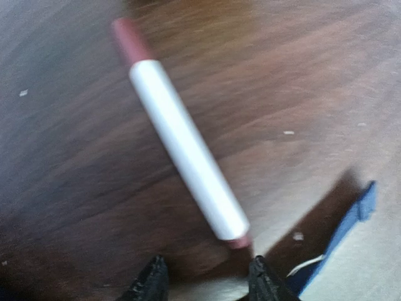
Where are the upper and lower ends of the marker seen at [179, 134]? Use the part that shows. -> [119, 18] and [243, 249]
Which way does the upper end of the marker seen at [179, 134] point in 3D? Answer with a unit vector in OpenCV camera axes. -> (-0.48, -0.88, 0.01)
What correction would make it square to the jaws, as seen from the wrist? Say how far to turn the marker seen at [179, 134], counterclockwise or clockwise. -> turn it 31 deg clockwise
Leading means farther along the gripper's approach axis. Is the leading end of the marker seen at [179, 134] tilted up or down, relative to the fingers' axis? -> up
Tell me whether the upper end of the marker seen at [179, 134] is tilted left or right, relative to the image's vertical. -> left
